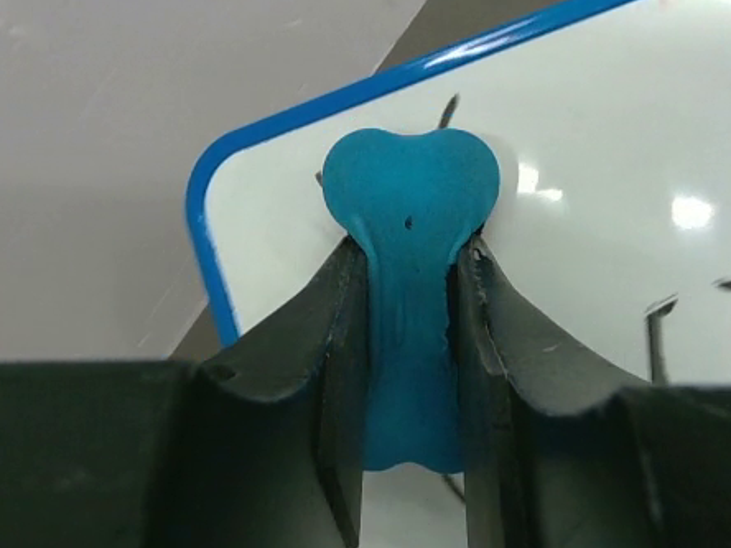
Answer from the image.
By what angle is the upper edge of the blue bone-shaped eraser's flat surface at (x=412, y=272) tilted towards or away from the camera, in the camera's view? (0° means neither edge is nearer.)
Away by 1 deg.

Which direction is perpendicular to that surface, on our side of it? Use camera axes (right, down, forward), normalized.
[-0.11, -0.01, -0.99]

